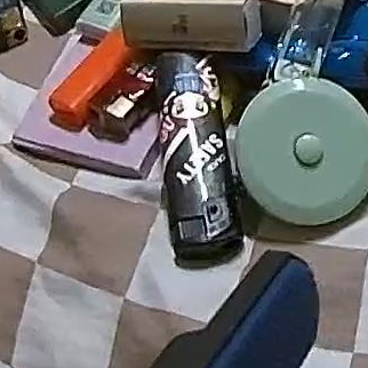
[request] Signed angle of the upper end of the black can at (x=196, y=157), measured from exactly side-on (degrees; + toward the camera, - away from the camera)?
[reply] -32
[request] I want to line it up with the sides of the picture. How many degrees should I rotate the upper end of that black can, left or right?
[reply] Turn it 7 deg right.
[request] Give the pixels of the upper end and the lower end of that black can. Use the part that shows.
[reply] (x=185, y=50) and (x=212, y=262)
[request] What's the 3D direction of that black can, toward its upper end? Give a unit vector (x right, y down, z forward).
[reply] (-0.10, -0.86, 0.49)
